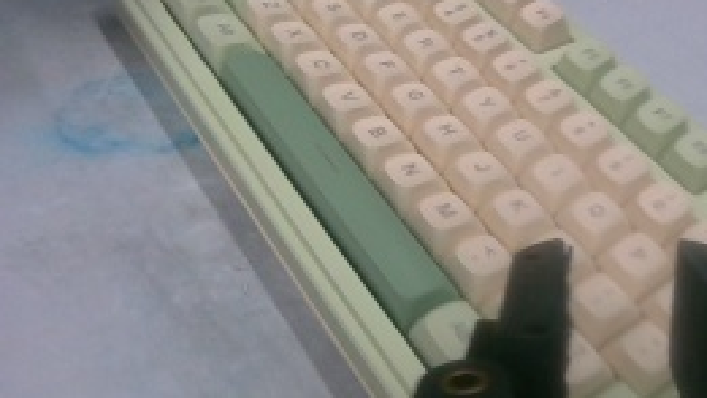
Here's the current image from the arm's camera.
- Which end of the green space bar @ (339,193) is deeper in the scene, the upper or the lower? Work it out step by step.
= Ends: lower (428,317); upper (236,50)
Axis, upper to lower (right, down, forward): x=0.43, y=0.64, z=-0.64
Result: the upper end
